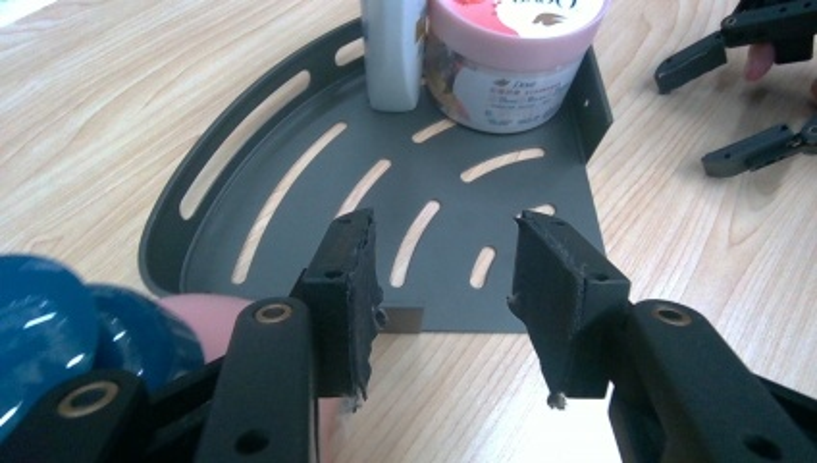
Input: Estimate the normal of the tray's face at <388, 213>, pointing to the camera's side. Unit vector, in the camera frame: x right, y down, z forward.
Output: x=0.02, y=-0.46, z=-0.89
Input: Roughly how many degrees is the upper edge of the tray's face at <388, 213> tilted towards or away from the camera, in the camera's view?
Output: 30 degrees away from the camera
